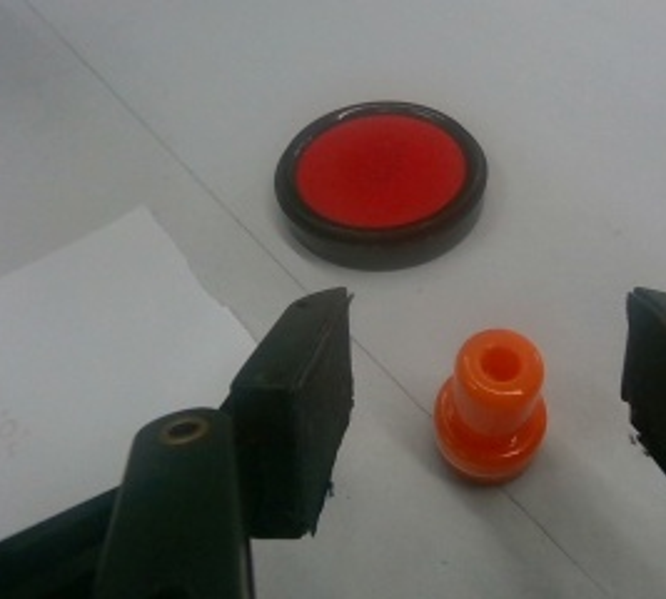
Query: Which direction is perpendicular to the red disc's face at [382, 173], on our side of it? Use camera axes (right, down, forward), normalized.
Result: x=-0.17, y=-0.57, z=-0.80
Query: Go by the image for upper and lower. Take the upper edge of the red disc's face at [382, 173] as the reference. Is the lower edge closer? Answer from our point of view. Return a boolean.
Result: True
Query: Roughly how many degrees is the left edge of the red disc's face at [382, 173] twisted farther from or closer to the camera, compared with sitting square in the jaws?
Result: 1 deg farther from the camera
